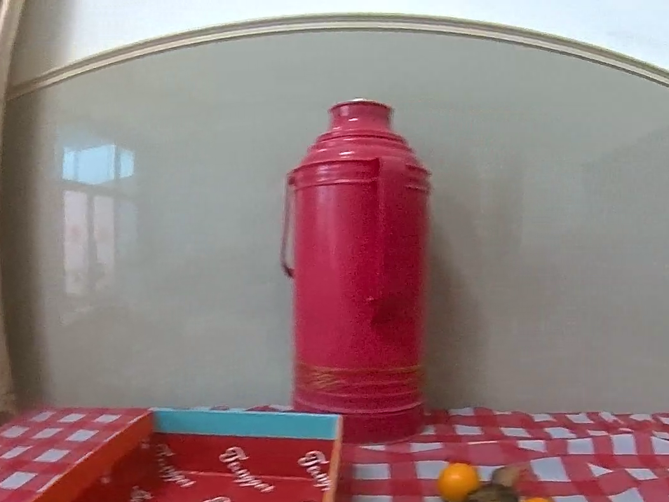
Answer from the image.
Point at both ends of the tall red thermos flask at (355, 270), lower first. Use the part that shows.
(355, 442) and (353, 100)
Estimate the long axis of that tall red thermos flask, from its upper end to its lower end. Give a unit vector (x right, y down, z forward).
x=0.01, y=1.00, z=-0.03
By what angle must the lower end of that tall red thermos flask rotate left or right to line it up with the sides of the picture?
0 degrees.
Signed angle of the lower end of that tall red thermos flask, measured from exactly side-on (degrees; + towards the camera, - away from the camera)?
0
